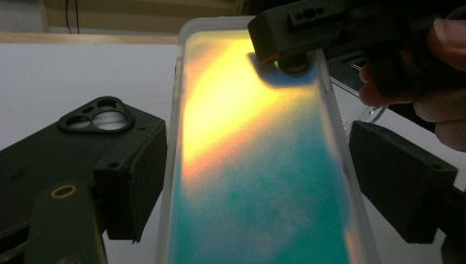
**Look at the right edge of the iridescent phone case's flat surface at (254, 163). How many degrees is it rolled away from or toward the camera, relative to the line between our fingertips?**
Toward the camera by 1°

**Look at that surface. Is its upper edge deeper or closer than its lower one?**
Deeper

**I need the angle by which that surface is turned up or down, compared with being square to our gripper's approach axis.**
Up by 44°

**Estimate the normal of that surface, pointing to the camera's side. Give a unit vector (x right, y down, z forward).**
[-0.01, -0.44, -0.90]

